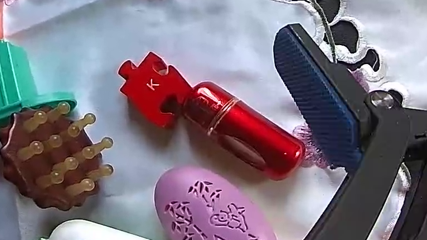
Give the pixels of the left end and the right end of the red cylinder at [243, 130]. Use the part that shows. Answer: [190, 90] and [296, 168]
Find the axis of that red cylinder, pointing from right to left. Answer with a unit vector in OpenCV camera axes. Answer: [-0.76, -0.63, 0.17]
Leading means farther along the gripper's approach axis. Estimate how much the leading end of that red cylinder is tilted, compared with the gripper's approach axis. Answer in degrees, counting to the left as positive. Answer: 42
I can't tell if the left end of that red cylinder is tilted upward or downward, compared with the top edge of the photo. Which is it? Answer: upward
